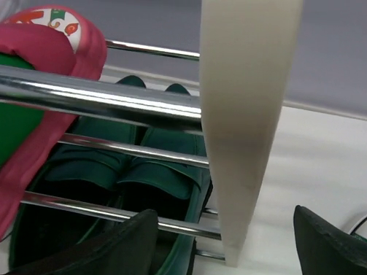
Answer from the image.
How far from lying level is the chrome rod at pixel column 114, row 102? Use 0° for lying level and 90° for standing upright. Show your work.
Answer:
Ends: right column 203, row 117; left column 0, row 84
Axis, left to right (right, down, forward): [0.96, 0.15, -0.24]
Up: [-0.14, -0.50, -0.85]
Result: 0 degrees.
